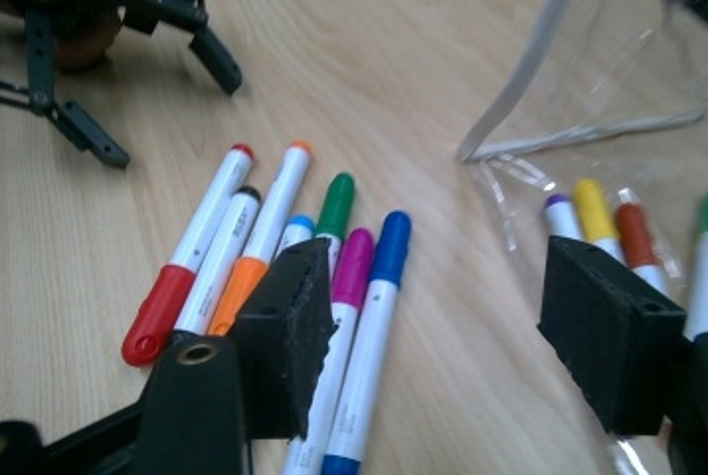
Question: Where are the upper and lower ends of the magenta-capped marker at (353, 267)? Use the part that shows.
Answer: (363, 228) and (343, 306)

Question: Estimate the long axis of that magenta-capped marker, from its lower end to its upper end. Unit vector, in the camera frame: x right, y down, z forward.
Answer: x=0.22, y=-0.81, z=0.54

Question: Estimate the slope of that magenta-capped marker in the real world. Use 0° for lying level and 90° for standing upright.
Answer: 0°

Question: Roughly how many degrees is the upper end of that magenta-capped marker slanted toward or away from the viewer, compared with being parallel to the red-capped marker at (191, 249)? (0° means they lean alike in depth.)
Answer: 0°

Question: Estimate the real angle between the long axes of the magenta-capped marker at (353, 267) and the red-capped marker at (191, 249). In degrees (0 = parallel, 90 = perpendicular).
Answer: 1°

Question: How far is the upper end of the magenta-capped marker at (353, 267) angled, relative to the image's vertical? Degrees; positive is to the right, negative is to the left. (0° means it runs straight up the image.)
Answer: 15

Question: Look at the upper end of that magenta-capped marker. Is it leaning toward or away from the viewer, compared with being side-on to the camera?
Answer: Away

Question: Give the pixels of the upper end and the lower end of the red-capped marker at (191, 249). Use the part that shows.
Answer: (243, 144) and (133, 365)

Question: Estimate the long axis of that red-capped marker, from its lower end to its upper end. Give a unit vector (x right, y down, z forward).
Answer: x=0.20, y=-0.81, z=0.55

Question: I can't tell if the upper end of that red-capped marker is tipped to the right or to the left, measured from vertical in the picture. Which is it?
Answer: Right

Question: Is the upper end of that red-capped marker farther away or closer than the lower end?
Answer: Farther away

